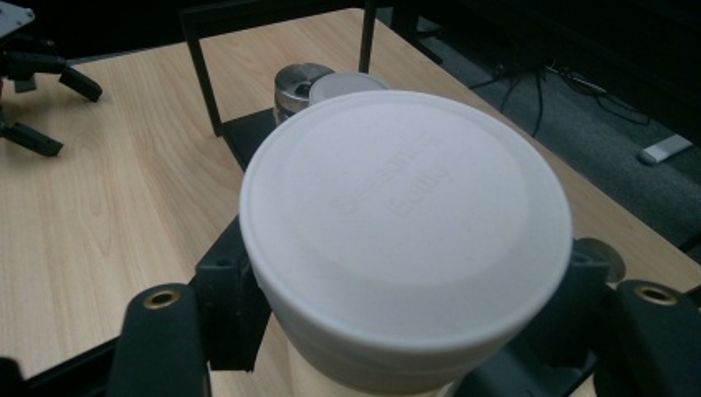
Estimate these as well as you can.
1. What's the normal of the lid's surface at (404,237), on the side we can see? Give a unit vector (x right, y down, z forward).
(0.01, -0.59, -0.81)
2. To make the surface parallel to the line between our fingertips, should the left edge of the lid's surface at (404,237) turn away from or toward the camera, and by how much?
0 degrees
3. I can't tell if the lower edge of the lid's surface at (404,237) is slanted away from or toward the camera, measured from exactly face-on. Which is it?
toward
